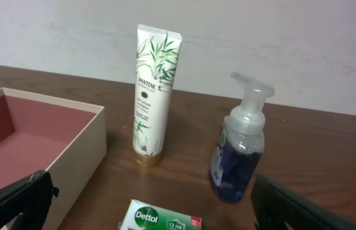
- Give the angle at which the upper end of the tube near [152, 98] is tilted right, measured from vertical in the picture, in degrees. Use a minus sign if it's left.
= 6
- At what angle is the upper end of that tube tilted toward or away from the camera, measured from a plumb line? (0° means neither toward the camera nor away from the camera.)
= 3 degrees away.
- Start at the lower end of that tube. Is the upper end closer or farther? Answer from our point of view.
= Closer.
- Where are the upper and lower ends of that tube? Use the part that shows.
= [160, 26] and [145, 167]
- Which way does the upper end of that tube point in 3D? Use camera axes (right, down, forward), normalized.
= (0.15, -0.88, -0.46)
